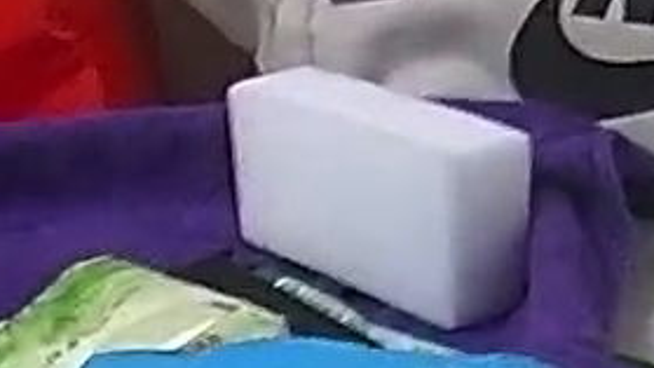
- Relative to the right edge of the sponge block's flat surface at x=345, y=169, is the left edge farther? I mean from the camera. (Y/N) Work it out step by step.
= Normal (right, down, forward): x=-0.71, y=0.18, z=-0.68
Result: Y
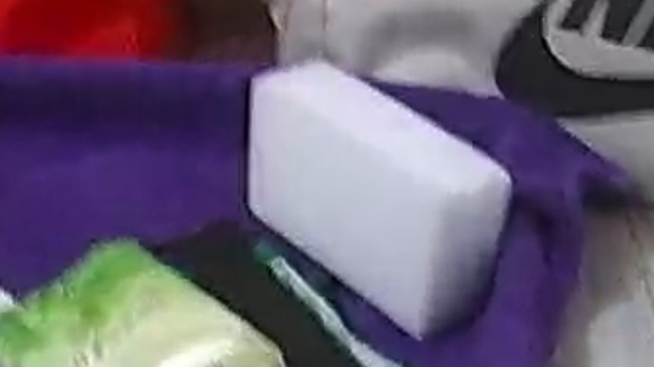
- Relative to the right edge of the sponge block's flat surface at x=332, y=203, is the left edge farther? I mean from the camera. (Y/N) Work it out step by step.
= Normal (right, down, forward): x=-0.71, y=0.20, z=-0.67
Result: Y
